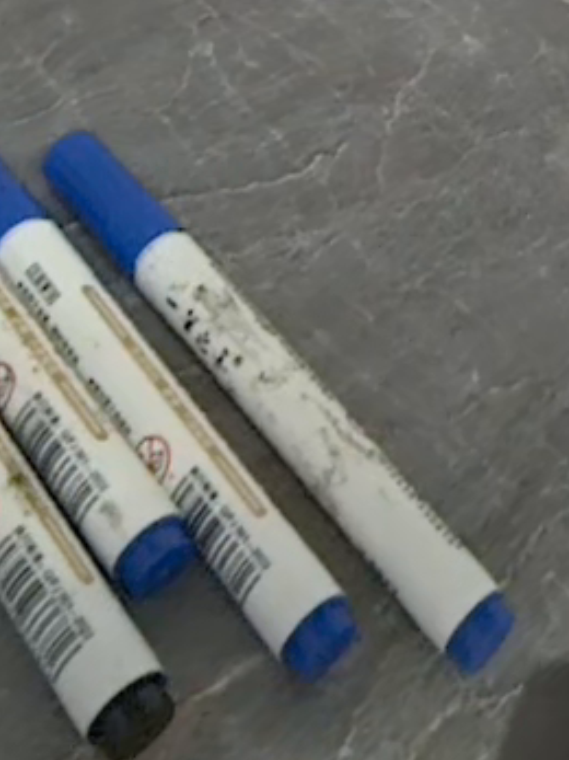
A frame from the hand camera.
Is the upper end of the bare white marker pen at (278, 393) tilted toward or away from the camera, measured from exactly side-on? Away
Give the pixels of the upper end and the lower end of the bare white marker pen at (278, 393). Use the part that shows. (62, 137) and (498, 652)
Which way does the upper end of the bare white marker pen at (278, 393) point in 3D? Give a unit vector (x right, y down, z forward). (-0.62, -0.67, 0.42)
